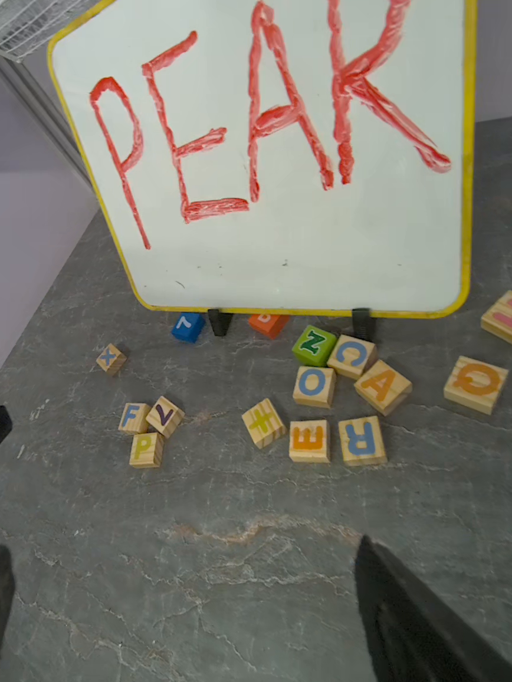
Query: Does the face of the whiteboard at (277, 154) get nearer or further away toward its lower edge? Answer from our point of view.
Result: further away
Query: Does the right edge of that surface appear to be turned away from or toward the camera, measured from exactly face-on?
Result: toward
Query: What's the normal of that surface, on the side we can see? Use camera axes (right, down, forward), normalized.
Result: [-0.41, 0.54, -0.73]
